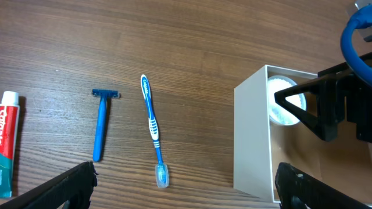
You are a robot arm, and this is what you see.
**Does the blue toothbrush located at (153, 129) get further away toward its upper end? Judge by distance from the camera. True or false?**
true

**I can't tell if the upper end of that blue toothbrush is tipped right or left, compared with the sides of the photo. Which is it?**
left

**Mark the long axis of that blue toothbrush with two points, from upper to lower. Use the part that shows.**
(143, 75) and (165, 187)

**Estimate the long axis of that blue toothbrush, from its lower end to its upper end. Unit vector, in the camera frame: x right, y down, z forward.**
[-0.23, -0.95, 0.23]

